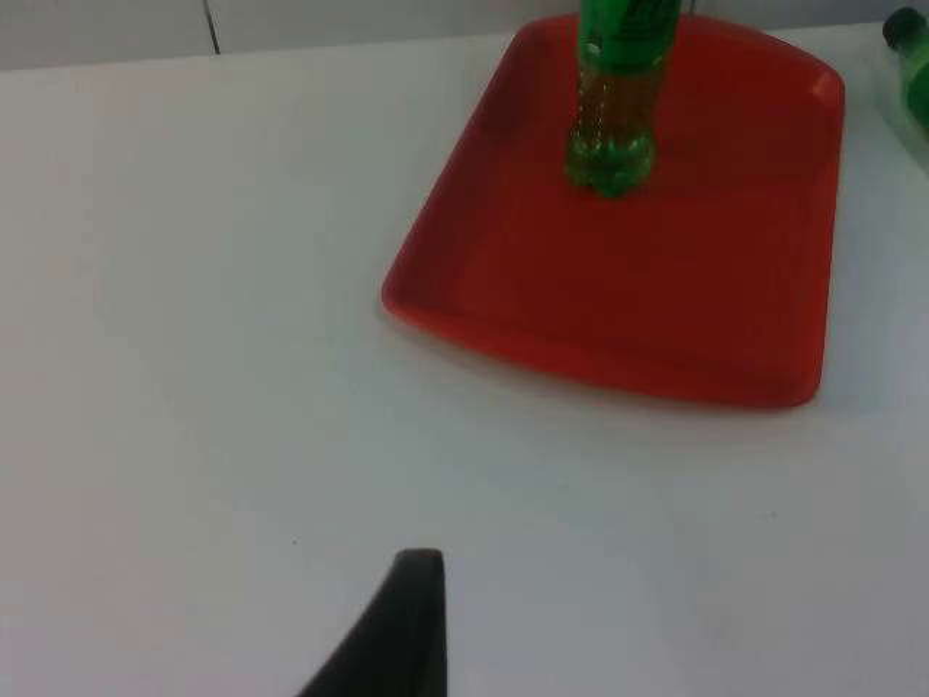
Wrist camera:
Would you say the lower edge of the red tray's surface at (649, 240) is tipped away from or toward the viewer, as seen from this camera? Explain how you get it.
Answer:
Normal (right, down, forward): (0.00, -0.65, -0.76)
Result: Toward.
